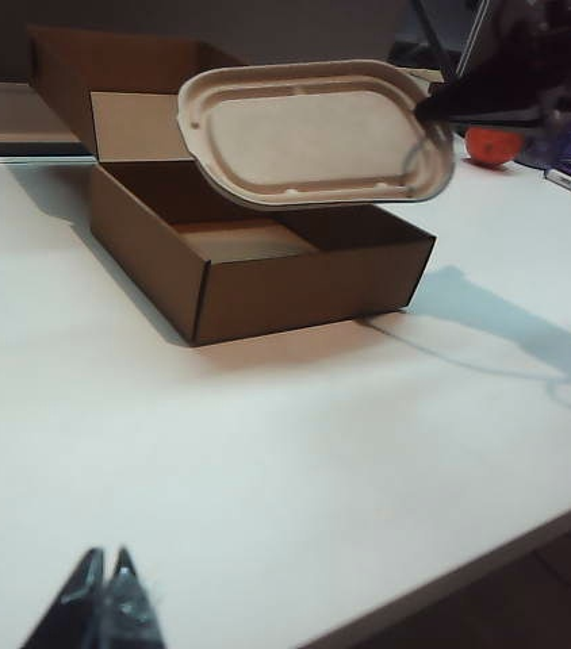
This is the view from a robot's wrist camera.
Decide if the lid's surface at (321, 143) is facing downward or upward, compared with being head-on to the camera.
upward

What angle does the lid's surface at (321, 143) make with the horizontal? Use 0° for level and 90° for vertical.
32 degrees

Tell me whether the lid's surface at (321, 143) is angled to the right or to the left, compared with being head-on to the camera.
to the right

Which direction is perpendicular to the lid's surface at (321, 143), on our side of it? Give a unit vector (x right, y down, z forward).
(0.34, -0.42, -0.84)

